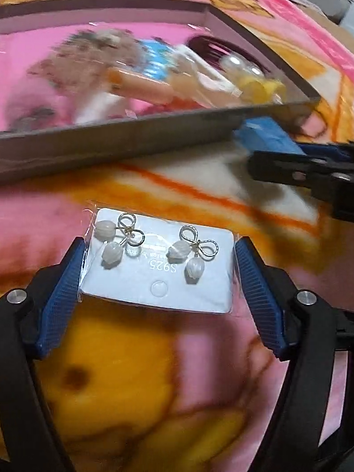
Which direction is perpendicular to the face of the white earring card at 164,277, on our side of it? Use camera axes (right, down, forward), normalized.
(0.19, -0.33, -0.93)
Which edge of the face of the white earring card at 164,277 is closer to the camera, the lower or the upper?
the lower edge
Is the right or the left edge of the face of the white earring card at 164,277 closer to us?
the left edge
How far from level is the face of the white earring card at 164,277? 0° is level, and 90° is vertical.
6°
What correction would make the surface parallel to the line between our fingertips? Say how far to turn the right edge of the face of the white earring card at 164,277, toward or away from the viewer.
turn it toward the viewer by 7°
